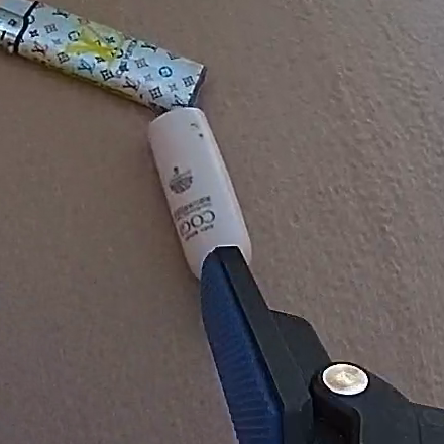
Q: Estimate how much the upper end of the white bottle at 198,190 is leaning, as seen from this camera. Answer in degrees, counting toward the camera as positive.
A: -17
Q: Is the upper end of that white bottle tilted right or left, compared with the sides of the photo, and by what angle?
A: 18 degrees left
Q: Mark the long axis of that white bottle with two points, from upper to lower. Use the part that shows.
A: 172,110 and 223,271
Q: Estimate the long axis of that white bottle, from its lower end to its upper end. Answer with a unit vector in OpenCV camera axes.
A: (-0.30, -0.92, 0.24)
